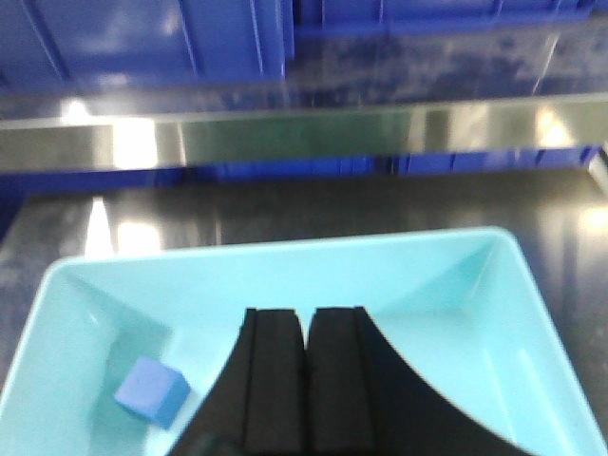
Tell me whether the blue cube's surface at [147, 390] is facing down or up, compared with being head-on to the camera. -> Up.
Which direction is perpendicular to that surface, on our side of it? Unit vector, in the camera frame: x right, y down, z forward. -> [-0.02, -0.61, -0.79]
